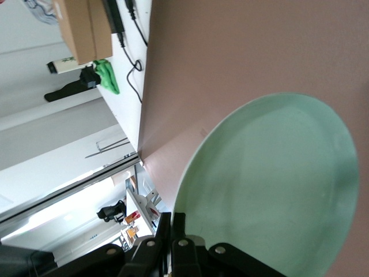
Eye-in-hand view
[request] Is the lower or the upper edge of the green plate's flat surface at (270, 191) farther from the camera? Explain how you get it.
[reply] Normal (right, down, forward): (0.25, 0.16, -0.95)
Result: The lower edge
